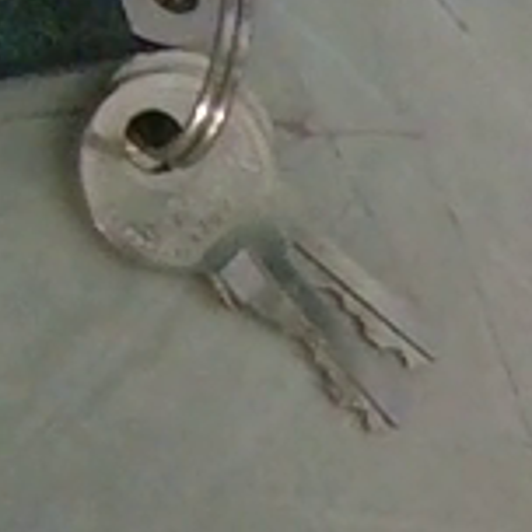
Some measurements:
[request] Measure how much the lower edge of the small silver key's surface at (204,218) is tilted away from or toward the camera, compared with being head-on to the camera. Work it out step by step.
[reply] Normal (right, down, forward): x=0.58, y=0.03, z=-0.81
Result: 0 degrees
